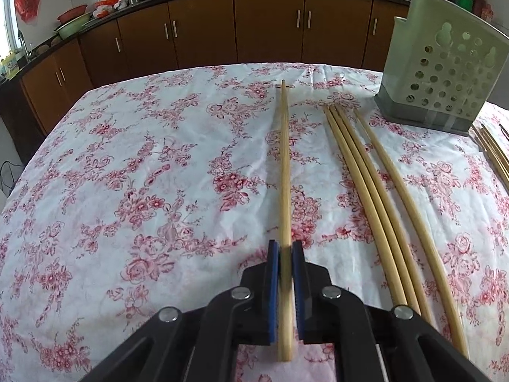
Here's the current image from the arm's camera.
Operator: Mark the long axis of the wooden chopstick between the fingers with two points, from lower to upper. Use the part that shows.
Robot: (286, 361) and (284, 80)
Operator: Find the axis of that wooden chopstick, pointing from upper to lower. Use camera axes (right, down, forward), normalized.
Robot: x=-0.08, y=0.78, z=-0.63
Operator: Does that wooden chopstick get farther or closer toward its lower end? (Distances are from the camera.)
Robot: closer
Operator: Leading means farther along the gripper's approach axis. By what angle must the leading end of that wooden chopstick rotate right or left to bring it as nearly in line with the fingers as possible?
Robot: 0°
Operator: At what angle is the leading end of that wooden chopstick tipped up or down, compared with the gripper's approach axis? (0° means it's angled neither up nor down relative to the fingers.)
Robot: 36° up
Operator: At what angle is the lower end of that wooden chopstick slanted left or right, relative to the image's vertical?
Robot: 0°
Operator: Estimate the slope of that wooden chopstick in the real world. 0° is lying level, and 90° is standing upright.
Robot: 1°
